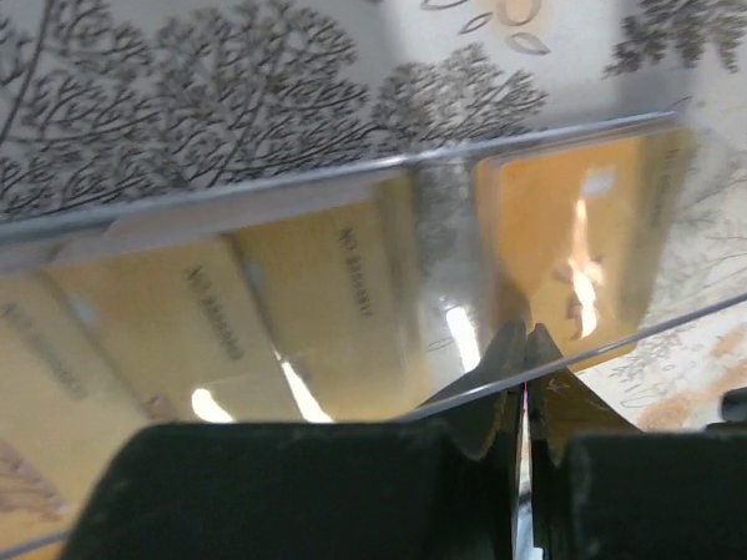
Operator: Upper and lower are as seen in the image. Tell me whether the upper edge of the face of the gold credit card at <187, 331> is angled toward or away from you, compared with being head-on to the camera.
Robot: Toward
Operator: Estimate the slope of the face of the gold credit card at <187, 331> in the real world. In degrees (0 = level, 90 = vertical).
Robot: 9°
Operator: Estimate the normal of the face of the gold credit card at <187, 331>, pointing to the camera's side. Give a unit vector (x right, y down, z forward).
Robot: [0.23, 0.51, -0.83]
